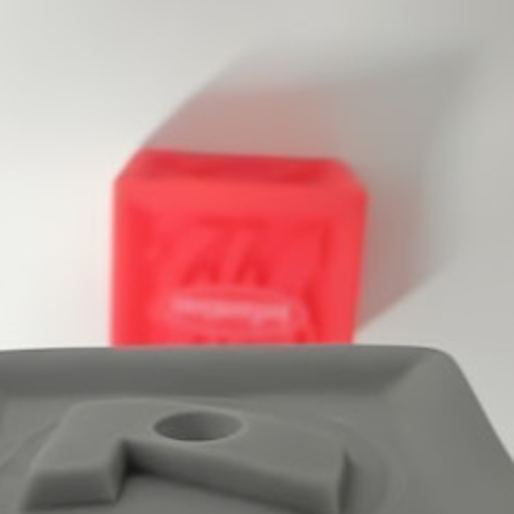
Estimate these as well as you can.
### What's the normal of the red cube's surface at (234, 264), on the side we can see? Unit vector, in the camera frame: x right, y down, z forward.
x=0.02, y=0.17, z=-0.99

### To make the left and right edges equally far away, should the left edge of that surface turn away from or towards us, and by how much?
0°.

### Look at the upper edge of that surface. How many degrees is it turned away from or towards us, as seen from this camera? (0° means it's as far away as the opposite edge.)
Towards us by 10°.

